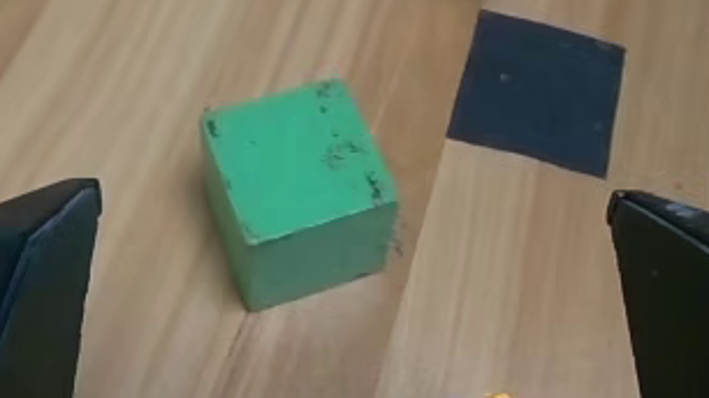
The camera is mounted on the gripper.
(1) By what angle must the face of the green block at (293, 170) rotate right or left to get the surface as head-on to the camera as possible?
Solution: 0°.
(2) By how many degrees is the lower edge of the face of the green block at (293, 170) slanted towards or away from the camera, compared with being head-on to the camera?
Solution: Towards the camera by 31°.
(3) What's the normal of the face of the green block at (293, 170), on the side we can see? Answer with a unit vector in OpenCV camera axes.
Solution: (0.06, -0.49, -0.87)
